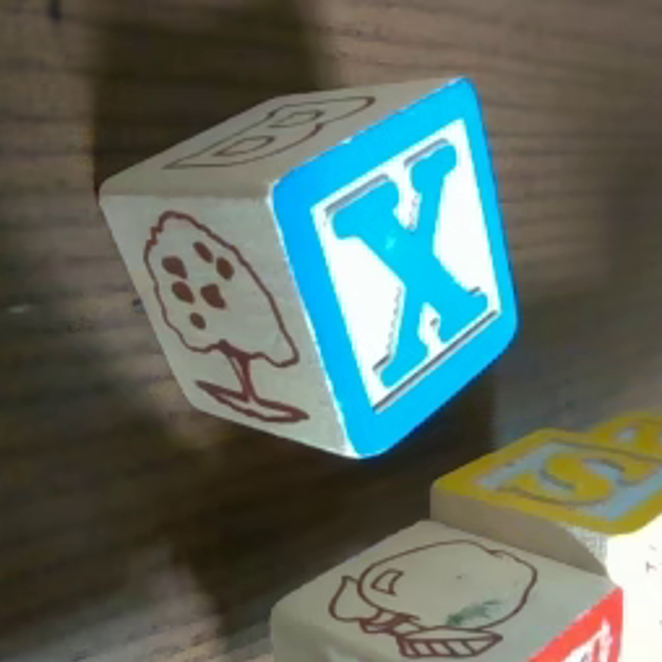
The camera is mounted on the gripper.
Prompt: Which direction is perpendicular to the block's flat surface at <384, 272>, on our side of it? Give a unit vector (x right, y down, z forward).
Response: (0.67, 0.11, -0.73)

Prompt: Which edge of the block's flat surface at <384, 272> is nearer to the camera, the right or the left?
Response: The left edge.

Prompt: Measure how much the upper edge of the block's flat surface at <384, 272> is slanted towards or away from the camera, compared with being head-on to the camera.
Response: 5° towards the camera.

